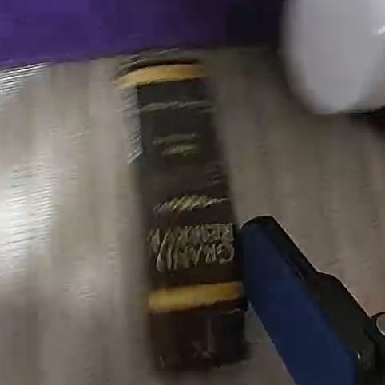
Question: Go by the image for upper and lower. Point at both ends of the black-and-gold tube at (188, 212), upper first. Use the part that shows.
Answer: (166, 53) and (199, 371)

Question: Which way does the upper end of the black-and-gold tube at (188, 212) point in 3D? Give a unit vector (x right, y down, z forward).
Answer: [-0.13, -0.96, 0.24]

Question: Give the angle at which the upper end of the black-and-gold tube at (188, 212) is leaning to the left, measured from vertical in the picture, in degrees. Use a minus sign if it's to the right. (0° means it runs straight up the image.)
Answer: 6

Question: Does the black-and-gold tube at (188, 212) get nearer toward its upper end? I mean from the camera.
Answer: no

